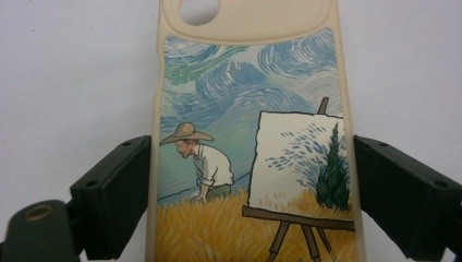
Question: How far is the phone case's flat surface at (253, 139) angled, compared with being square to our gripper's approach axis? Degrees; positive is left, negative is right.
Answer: 1

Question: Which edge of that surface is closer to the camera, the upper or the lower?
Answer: lower

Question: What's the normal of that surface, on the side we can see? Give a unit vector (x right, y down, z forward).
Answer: (-0.02, -0.21, -0.98)

